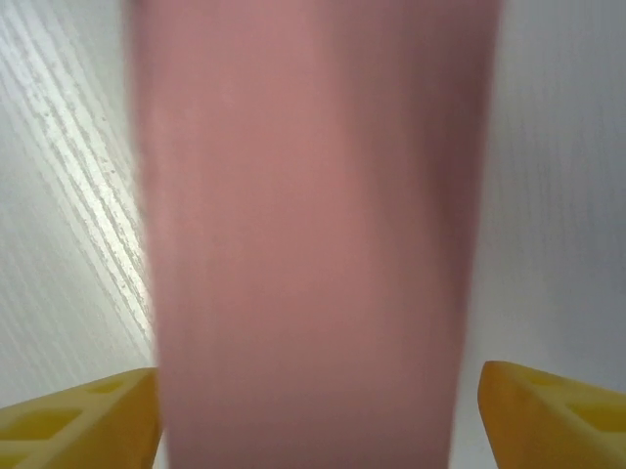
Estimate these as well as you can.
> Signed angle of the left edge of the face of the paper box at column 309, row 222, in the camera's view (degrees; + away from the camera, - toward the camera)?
-5
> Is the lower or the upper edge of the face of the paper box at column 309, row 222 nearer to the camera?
upper
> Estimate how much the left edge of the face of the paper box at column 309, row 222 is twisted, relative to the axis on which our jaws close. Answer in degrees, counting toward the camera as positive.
6
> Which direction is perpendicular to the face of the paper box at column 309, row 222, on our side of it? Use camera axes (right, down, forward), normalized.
[0.09, 0.29, -0.95]
